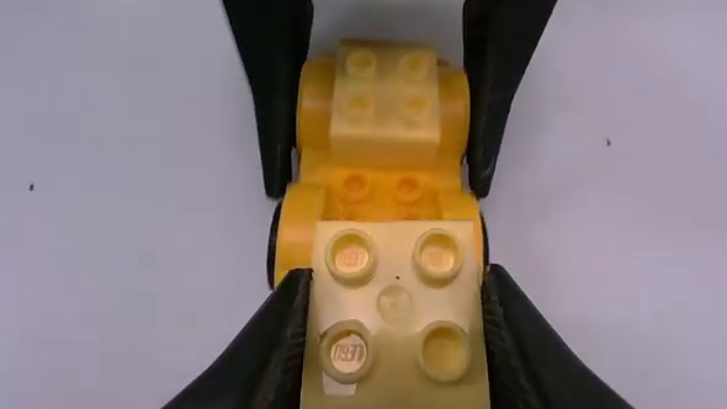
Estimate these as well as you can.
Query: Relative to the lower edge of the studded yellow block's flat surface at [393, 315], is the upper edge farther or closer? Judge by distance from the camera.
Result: Farther
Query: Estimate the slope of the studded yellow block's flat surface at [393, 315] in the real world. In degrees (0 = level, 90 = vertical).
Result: 4°
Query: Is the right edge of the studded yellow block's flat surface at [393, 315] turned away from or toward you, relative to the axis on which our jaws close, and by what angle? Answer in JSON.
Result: {"direction": "away", "degrees": 2}
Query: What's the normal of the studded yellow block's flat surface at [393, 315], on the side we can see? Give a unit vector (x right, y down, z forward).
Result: (-0.04, -0.35, -0.93)
